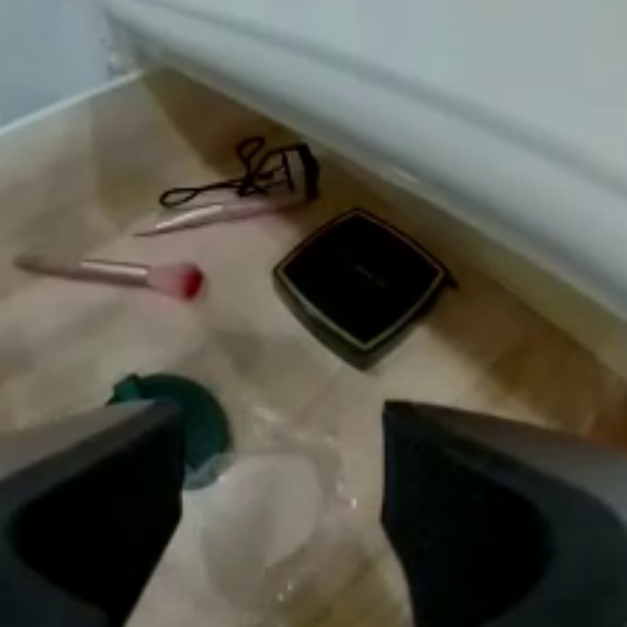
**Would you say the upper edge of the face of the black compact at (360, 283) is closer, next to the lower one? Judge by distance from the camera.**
no

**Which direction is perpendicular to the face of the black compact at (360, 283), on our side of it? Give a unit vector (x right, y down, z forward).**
(0.04, -0.43, -0.90)

